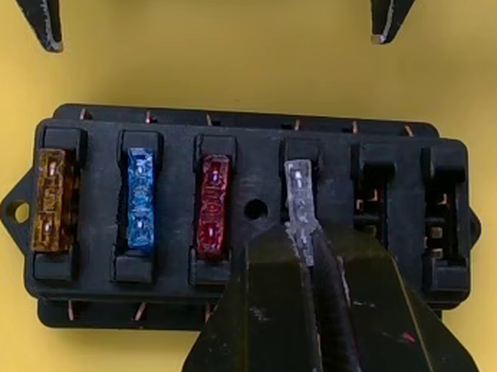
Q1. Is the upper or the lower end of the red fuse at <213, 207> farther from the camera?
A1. Upper

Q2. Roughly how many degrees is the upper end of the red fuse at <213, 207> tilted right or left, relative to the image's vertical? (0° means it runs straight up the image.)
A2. Right by 5°

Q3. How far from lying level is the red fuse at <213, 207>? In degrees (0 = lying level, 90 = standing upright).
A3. 2°

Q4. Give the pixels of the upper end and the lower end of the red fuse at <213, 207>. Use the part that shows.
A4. <218, 155> and <208, 260>

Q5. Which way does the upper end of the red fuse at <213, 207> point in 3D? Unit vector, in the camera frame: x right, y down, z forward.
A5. [0.08, -0.97, 0.23]

